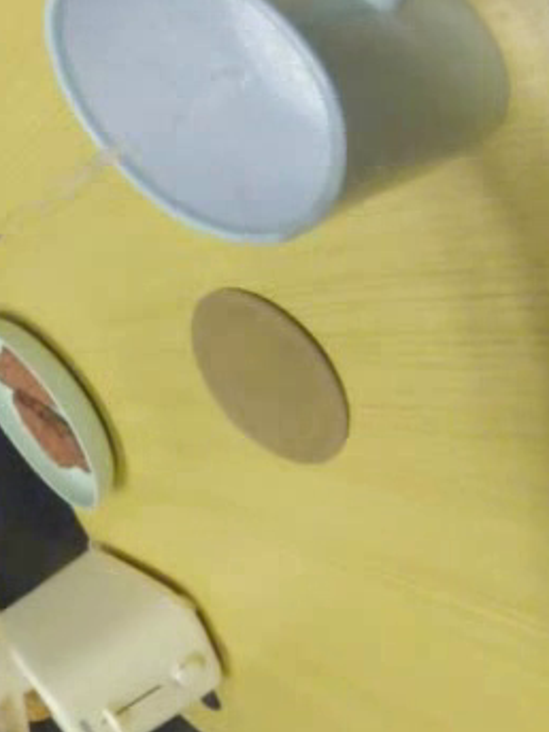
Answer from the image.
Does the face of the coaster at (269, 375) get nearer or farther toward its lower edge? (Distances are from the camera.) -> farther
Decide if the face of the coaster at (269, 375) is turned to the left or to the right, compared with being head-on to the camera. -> left
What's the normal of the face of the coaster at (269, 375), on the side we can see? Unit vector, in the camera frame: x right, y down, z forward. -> (-0.67, 0.49, -0.56)
